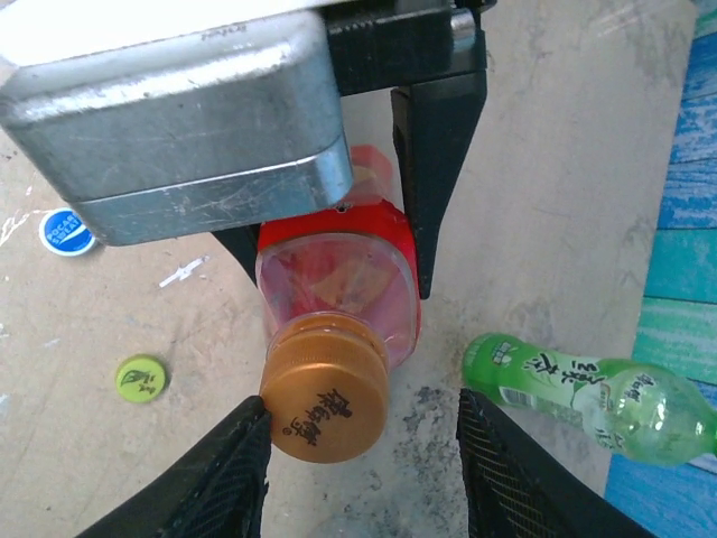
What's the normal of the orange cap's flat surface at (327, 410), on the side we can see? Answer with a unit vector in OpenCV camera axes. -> x=0.05, y=0.37, z=-0.93
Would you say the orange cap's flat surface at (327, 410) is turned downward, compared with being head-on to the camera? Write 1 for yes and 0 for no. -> 1
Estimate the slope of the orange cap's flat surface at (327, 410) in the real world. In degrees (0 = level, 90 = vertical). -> 32 degrees
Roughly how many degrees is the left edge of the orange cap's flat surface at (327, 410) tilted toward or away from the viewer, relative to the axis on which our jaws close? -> 4 degrees toward the viewer
